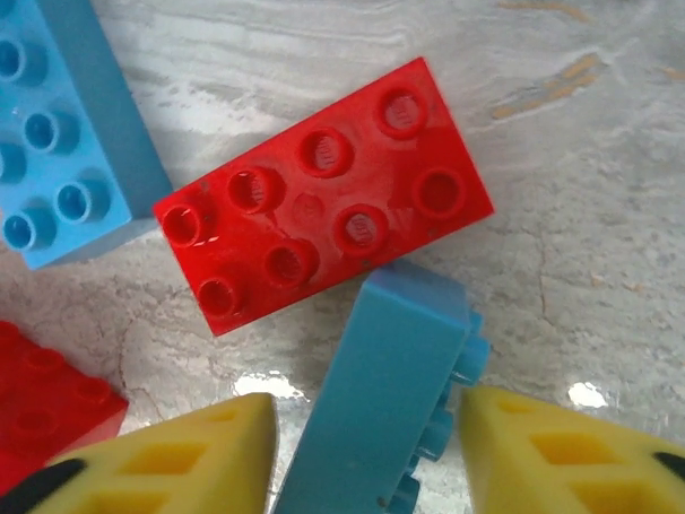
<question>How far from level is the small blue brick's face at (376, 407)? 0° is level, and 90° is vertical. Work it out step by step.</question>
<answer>Normal (right, down, forward): (-0.23, 0.16, -0.96)
Up: (-0.24, 0.16, -0.96)
Result: 1 degree</answer>
